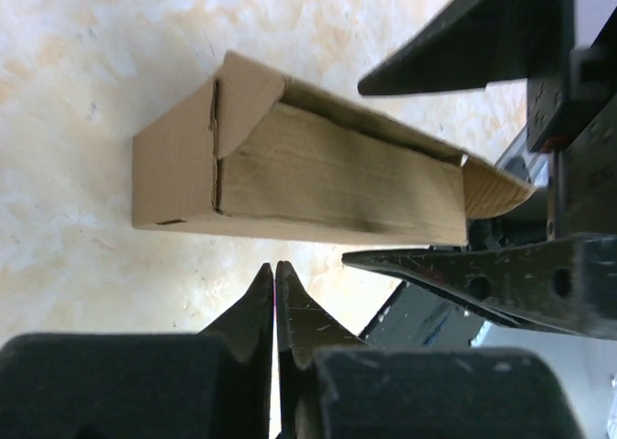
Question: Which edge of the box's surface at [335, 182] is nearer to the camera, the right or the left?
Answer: the left edge

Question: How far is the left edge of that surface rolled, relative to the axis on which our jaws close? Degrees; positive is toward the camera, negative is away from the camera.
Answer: 37

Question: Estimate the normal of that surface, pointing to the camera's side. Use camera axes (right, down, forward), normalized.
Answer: x=0.66, y=-0.03, z=-0.75

